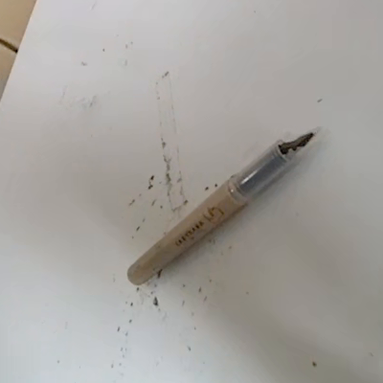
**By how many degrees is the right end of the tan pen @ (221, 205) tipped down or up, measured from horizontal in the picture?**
up by 39°

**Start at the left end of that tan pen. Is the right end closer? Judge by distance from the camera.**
yes

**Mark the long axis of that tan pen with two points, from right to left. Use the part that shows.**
(315, 128) and (130, 280)

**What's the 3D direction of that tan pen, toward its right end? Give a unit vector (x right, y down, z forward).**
x=0.63, y=-0.52, z=-0.57

